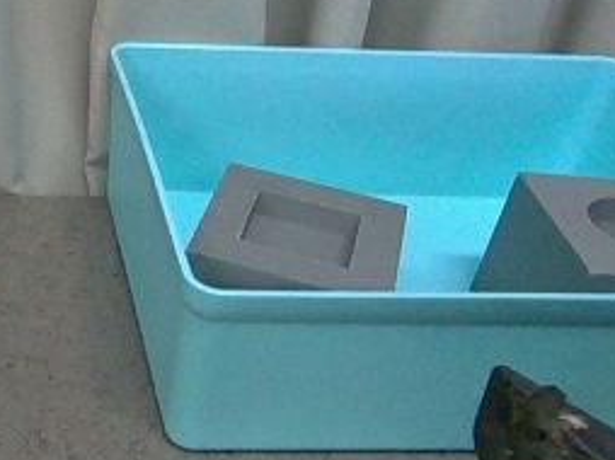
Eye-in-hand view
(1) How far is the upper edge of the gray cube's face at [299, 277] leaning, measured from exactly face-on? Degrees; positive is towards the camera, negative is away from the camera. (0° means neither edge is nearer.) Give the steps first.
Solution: Normal (right, down, forward): [0.24, -0.83, -0.50]
Result: -56
